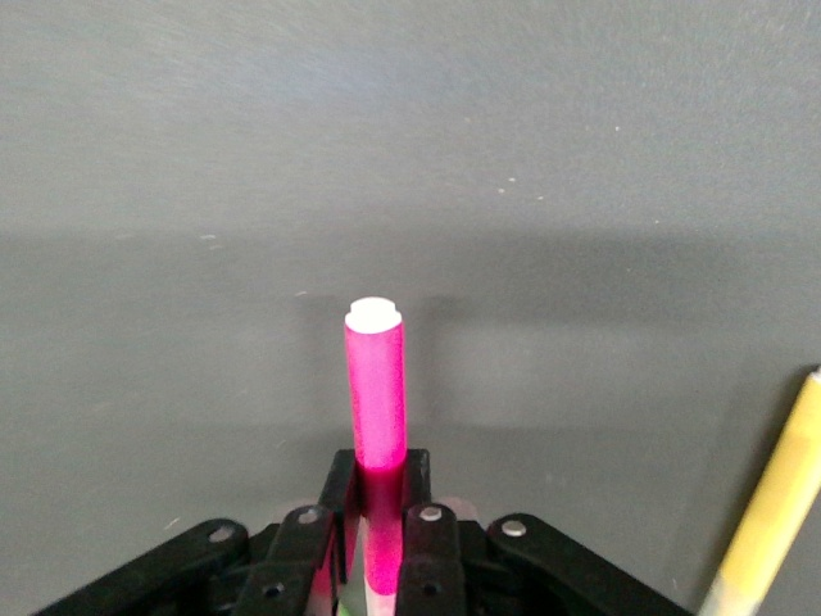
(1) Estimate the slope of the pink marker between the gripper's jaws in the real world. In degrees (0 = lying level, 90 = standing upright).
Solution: 1 degree
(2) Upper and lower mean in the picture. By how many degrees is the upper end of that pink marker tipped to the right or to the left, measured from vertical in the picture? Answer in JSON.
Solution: {"direction": "left", "degrees": 2}
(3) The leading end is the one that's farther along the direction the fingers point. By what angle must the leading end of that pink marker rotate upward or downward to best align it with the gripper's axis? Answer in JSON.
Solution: {"turn": "up", "degrees": 75}
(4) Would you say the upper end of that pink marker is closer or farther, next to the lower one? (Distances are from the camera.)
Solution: closer
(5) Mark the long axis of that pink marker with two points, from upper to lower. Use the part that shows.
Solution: [372, 298] and [385, 615]
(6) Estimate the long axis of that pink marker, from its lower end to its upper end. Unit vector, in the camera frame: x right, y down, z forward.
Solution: [-0.01, -0.95, -0.32]
